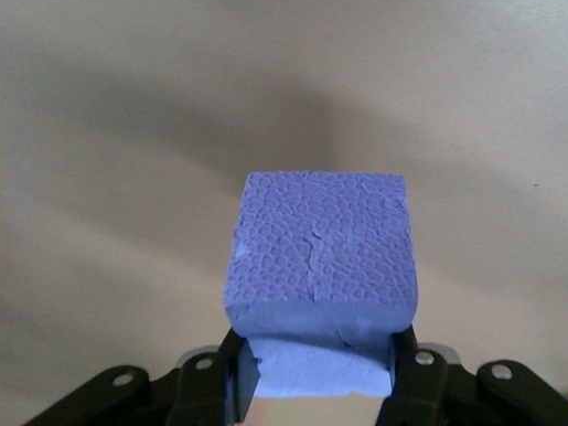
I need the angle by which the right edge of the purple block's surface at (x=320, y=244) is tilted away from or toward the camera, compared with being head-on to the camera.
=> Toward by 4°
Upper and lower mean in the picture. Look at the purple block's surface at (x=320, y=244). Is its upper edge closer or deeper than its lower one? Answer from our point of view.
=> Deeper
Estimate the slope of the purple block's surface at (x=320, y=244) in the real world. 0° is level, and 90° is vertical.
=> 77°
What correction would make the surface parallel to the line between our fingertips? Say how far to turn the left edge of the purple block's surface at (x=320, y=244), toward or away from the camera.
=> Turn it away from the camera by 1°
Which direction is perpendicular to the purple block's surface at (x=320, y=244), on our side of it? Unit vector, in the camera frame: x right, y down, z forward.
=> (-0.10, -0.69, -0.72)
